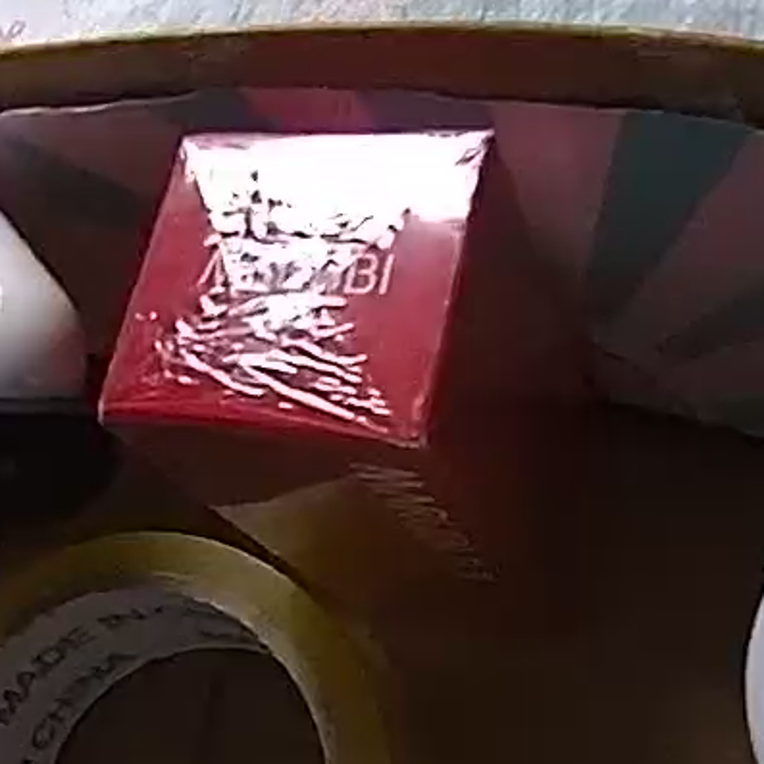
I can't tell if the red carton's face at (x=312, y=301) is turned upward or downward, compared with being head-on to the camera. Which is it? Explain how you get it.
Normal (right, down, forward): x=-0.27, y=-0.42, z=-0.87
Result: Up
